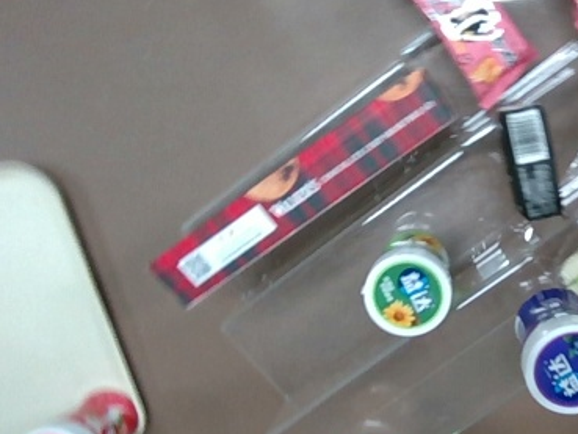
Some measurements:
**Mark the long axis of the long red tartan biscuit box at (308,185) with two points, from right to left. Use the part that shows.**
(439,92) and (168,286)

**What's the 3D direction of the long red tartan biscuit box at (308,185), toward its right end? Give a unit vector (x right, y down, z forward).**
x=0.76, y=-0.58, z=-0.30

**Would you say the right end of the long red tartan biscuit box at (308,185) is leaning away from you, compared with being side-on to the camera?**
No

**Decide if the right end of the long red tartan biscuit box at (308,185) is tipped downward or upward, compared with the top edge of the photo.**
Upward

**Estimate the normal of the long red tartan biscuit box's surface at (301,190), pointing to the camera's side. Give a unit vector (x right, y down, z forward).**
x=-0.23, y=0.20, z=-0.95

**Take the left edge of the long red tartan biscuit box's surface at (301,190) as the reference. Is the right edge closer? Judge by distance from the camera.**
Yes

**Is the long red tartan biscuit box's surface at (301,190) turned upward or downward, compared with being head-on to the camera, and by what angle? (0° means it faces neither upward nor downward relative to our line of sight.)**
9° downward

